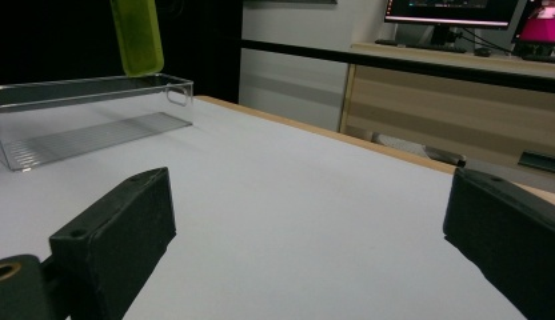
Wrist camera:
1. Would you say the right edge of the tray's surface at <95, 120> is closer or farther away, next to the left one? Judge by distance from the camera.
Farther away
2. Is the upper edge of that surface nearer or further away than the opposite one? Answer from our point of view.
Nearer
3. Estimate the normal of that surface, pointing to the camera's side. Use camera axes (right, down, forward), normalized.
x=0.81, y=0.36, z=-0.46
